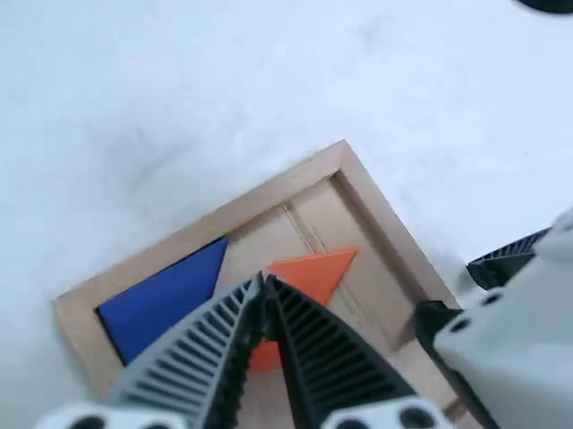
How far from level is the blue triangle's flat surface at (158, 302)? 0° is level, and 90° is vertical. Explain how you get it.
Normal (right, down, forward): x=0.15, y=-0.26, z=-0.95
Up: x=0.13, y=-0.26, z=-0.96
Result: 1°
